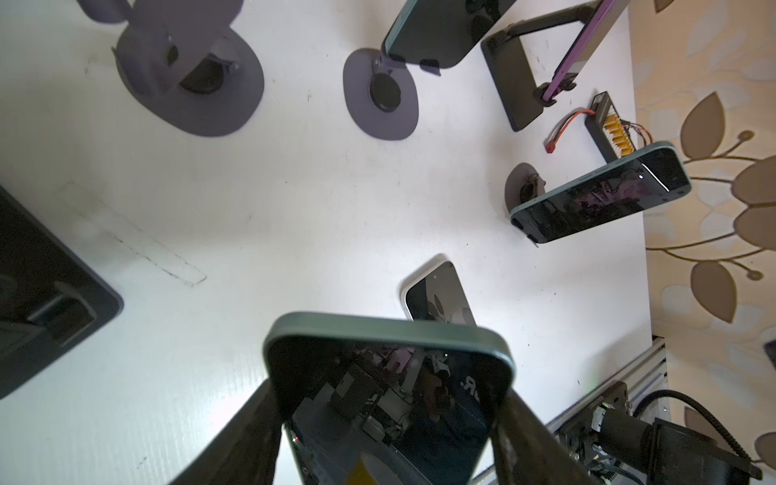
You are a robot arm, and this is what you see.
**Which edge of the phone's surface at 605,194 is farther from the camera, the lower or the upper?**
lower

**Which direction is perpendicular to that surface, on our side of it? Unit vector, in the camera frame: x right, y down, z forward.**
[-0.22, 0.81, -0.55]

